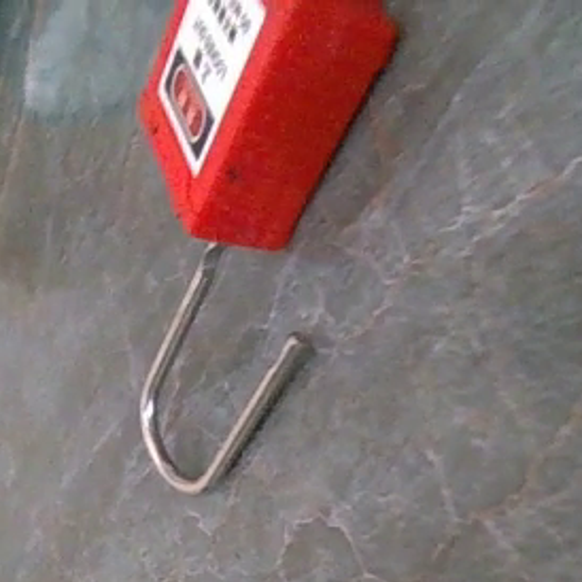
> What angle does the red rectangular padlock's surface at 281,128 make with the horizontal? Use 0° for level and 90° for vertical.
89°
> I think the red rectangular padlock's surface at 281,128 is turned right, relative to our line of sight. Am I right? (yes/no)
yes
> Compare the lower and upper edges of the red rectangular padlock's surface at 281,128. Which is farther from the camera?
the lower edge
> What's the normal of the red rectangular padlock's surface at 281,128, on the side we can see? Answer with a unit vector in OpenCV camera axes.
[0.30, 0.68, -0.67]
